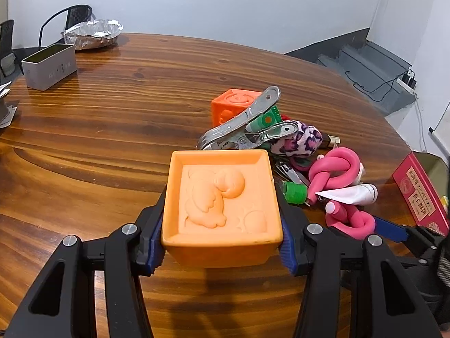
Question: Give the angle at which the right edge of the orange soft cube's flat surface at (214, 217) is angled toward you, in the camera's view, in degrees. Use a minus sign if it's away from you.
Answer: -1

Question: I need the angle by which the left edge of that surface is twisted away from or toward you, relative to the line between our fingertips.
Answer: 2 degrees toward me

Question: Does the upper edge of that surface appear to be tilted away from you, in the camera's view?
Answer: yes

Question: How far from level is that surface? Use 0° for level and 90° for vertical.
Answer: 9 degrees

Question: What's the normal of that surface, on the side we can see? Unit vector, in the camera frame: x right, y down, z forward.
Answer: x=0.05, y=-0.61, z=-0.79

